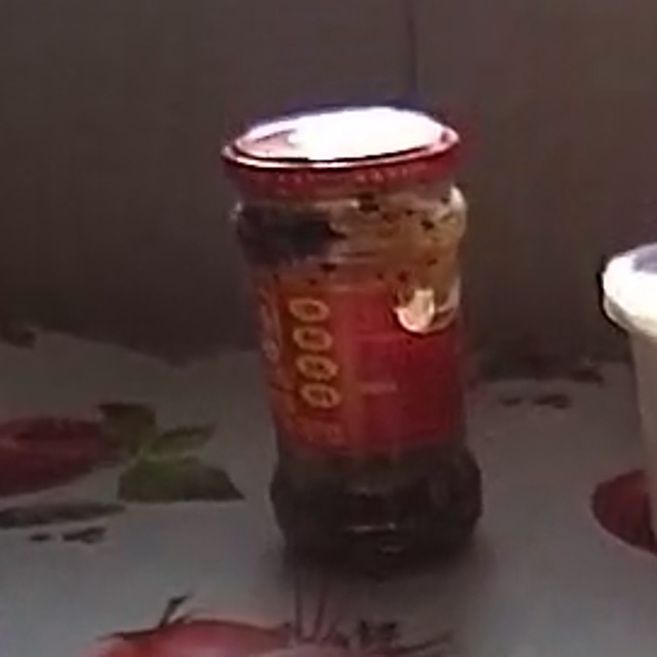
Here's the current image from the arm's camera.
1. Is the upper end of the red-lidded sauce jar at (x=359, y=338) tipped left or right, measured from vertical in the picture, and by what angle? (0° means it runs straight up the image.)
5° left
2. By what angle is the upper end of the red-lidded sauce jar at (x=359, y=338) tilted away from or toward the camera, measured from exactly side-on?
21° toward the camera
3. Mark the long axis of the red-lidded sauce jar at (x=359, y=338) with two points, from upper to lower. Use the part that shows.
(x=334, y=109) and (x=378, y=569)
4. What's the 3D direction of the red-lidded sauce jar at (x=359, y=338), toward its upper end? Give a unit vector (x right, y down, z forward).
(-0.08, -0.94, -0.34)
